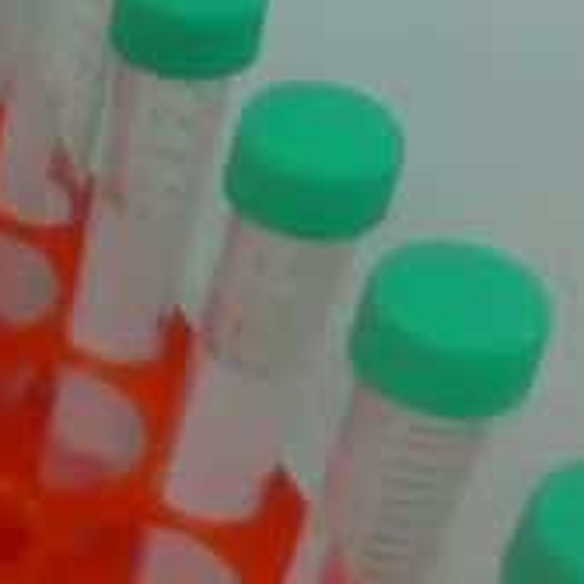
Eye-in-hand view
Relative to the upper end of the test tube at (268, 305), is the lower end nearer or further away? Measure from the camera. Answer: Further away
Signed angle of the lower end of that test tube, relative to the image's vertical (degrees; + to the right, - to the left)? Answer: -18
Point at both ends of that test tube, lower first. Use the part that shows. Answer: (200, 519) and (339, 85)
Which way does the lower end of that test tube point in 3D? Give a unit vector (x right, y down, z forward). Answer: (-0.22, 0.71, 0.67)
